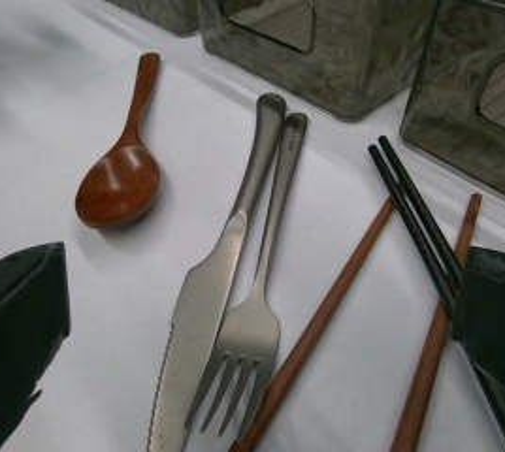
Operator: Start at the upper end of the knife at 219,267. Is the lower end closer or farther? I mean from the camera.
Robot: closer
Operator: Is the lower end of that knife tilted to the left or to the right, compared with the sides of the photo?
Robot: to the left
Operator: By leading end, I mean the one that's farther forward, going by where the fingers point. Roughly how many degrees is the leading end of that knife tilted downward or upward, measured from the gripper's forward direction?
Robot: 35° upward
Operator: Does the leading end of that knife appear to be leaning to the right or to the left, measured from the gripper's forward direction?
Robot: to the right
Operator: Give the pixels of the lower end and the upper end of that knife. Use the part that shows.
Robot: 151,451 and 283,96
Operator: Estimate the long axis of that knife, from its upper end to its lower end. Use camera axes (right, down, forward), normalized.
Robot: (-0.25, 0.76, -0.60)
